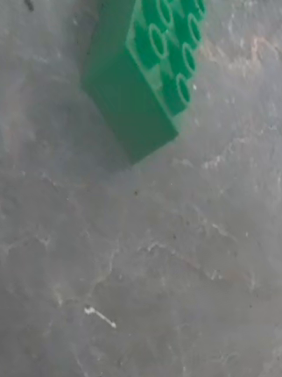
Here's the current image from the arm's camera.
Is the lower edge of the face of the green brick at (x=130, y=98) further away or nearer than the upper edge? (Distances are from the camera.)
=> Further away.
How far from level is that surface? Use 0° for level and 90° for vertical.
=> 89 deg.
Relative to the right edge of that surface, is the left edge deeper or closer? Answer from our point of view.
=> Deeper.
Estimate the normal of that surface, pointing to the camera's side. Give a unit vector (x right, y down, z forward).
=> [-0.16, 0.59, -0.79]
